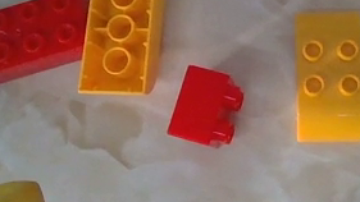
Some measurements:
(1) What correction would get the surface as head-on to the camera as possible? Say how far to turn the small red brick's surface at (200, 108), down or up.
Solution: Turn it 7° down.
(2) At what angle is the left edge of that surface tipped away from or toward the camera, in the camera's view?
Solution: 10° away.
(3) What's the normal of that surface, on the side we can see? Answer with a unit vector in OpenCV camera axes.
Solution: (-0.21, -0.13, -0.97)
